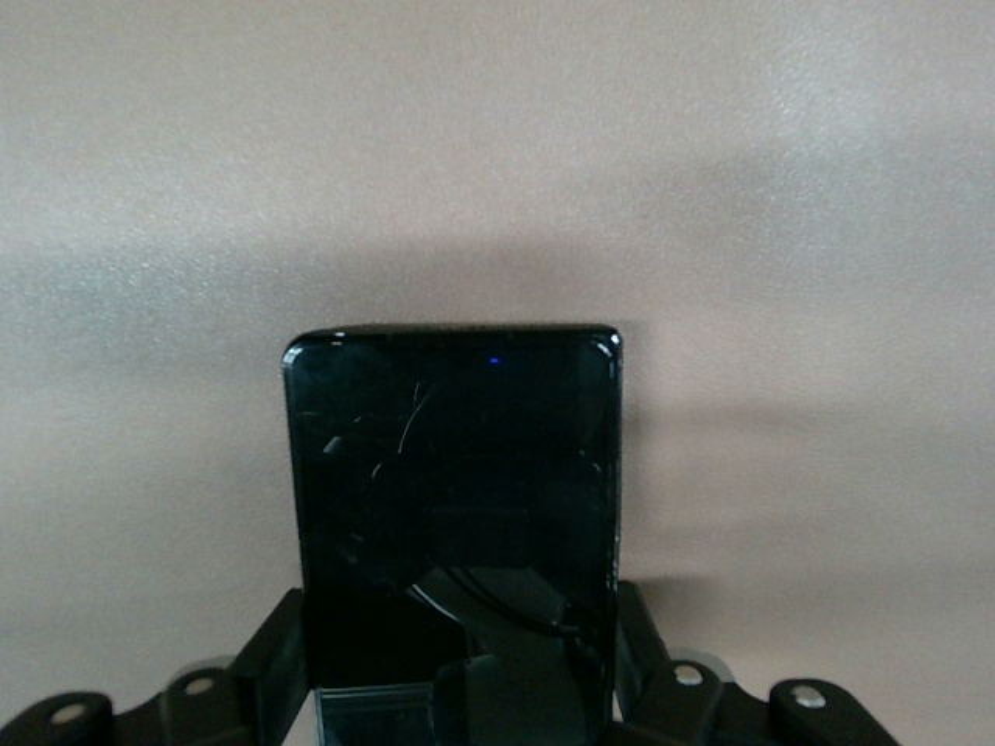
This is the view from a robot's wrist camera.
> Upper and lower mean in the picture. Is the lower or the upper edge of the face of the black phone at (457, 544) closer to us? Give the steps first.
Normal (right, down, forward): [-0.03, 0.15, -0.99]
Result: Upper
